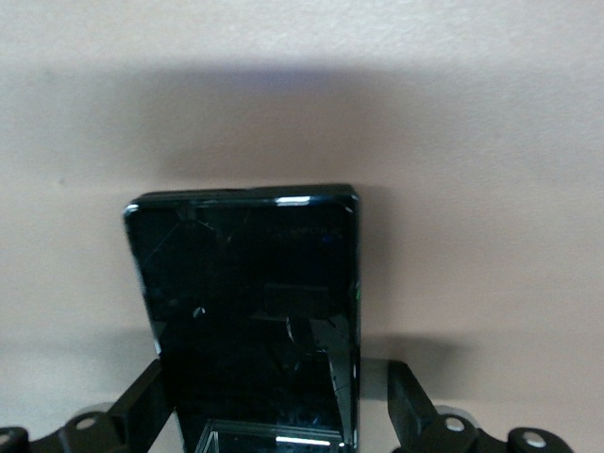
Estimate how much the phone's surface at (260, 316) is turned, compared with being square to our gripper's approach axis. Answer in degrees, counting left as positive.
5
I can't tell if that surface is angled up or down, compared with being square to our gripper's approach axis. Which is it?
down
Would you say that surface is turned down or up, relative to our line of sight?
down
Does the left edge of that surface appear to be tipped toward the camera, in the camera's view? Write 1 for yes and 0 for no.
0
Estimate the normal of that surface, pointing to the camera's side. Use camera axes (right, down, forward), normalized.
(-0.09, 0.38, -0.92)
